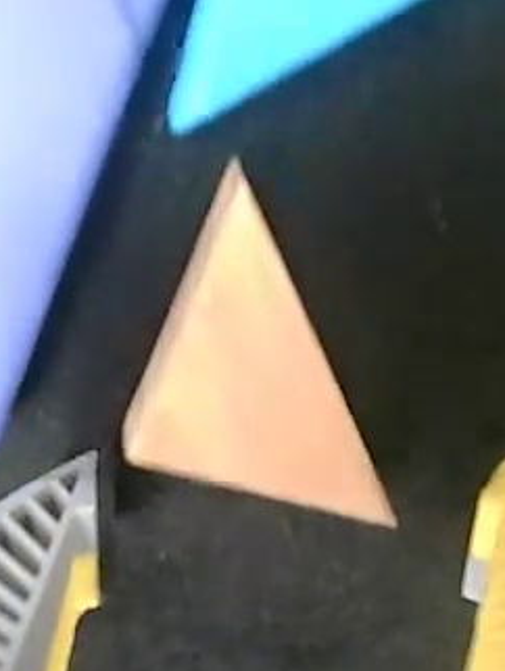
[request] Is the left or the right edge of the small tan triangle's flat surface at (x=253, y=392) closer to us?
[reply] Left.
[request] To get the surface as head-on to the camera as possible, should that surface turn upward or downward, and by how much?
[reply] Turn it 33° up.
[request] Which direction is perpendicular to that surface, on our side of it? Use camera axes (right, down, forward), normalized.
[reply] [0.14, 0.49, -0.86]
